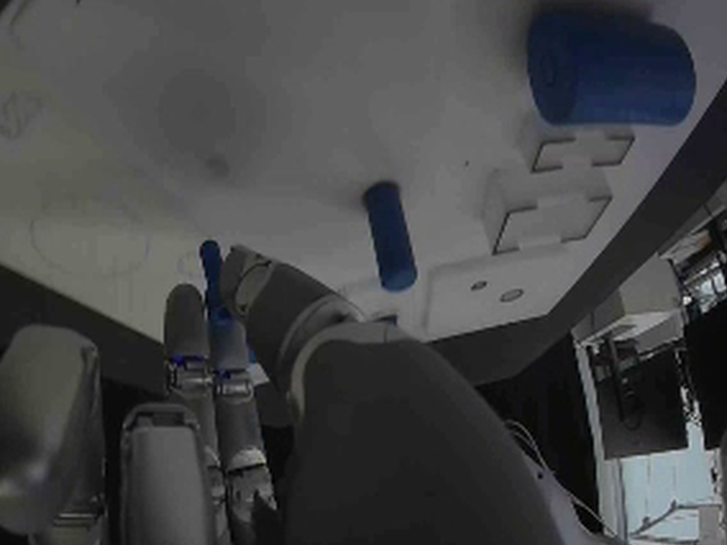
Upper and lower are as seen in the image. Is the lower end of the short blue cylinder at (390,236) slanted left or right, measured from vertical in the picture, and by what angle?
13 degrees right

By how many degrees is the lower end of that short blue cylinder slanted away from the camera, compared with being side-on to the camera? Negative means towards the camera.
-27

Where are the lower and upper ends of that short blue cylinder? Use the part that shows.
(402,290) and (378,182)

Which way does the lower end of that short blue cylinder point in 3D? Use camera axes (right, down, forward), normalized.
(0.20, 0.90, -0.40)

